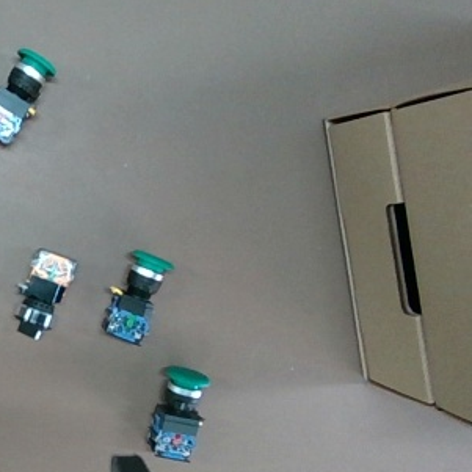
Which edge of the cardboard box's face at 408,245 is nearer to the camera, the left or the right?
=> Right.
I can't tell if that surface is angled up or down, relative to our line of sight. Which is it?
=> Down.
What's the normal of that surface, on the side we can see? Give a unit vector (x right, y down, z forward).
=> x=-0.90, y=0.18, z=-0.39
